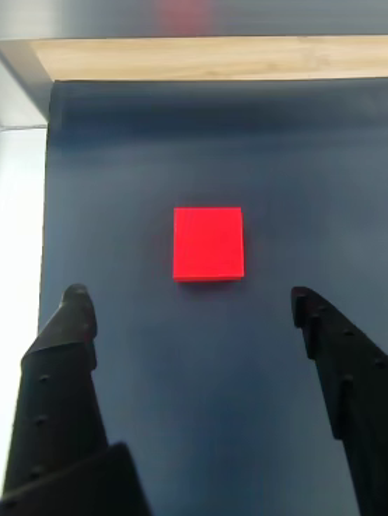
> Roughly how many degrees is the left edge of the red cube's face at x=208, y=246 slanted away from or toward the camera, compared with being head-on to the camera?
3° toward the camera
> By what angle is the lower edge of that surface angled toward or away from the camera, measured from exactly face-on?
8° toward the camera
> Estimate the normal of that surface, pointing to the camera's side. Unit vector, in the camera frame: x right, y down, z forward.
[0.01, -0.10, -0.99]
